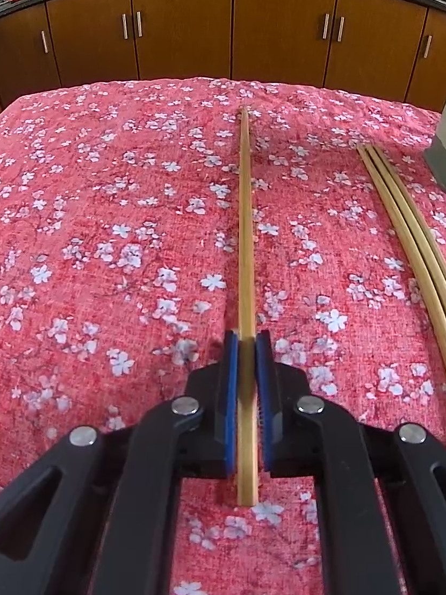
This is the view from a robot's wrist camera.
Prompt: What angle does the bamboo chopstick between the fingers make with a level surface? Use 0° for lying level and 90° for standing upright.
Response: 1°

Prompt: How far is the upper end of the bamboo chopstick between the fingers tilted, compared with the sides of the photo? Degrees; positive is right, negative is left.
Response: 0

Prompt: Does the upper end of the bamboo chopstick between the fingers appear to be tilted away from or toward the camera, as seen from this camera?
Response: Away from the camera

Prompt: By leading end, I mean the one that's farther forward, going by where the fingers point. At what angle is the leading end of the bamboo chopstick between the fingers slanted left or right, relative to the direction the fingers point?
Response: 0°

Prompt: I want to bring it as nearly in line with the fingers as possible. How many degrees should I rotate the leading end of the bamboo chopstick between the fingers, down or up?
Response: Turn it 36° down

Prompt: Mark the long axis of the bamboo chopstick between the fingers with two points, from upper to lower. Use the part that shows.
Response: (245,107) and (248,506)

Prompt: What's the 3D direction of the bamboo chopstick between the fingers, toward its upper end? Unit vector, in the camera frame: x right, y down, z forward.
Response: x=0.03, y=-0.84, z=0.54

